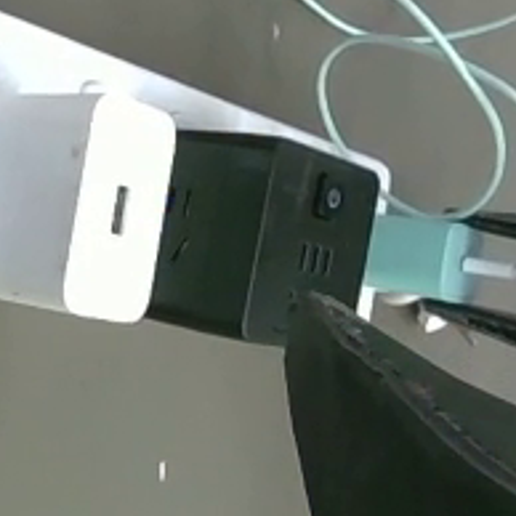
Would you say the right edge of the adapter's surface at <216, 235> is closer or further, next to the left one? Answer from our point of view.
Closer
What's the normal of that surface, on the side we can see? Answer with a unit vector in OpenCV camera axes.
(-0.53, -0.11, -0.84)
